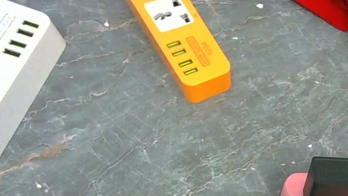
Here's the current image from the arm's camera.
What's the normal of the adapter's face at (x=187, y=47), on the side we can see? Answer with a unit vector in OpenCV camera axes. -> [-0.12, -0.49, -0.86]
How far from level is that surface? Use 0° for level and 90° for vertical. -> 2°
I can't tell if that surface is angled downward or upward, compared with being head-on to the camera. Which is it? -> up
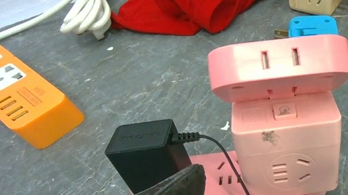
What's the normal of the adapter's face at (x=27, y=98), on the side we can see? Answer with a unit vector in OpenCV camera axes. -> [-0.32, -0.67, -0.67]
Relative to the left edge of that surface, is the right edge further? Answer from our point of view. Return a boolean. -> false
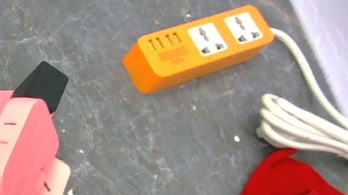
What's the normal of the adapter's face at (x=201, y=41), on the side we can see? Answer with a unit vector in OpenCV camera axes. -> [0.54, -0.49, -0.69]
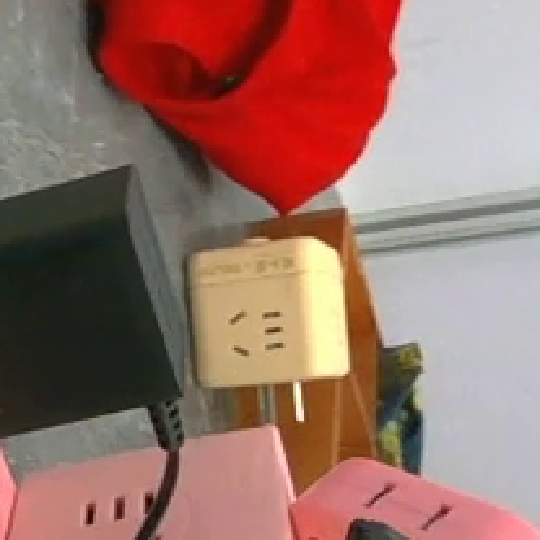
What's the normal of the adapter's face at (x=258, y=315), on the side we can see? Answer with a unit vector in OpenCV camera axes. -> [-0.23, -0.07, -0.97]
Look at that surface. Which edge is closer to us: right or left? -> right
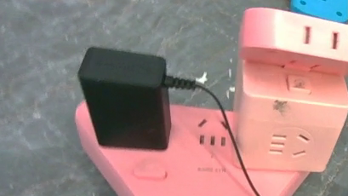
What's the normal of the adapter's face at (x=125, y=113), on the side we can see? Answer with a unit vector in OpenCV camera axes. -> [-0.11, 0.65, -0.75]
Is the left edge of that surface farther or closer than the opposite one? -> farther
